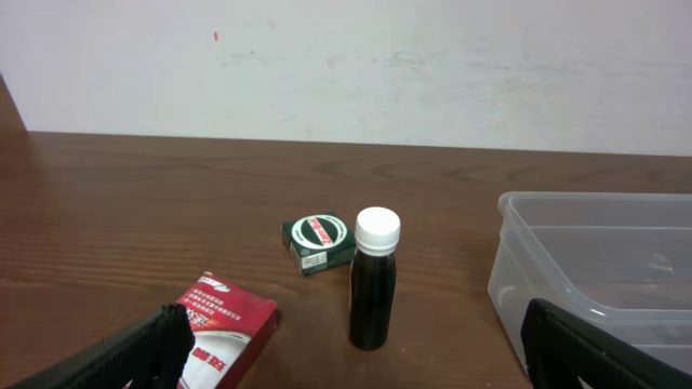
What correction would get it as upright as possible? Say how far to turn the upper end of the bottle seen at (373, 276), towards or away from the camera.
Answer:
turn it 7° towards the camera
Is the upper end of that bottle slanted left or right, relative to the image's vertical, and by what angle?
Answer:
4° right
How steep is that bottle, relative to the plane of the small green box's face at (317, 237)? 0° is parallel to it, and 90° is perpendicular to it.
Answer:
77°
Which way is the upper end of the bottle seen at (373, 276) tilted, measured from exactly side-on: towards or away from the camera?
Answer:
towards
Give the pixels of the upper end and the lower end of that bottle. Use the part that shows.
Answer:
(378, 207) and (368, 350)
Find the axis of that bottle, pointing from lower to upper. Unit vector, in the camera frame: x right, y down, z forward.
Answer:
x=0.02, y=-0.91, z=-0.41
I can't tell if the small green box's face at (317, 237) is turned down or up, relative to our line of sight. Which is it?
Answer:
up
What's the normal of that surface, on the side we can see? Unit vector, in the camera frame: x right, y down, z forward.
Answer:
x=0.08, y=-0.80, z=-0.60
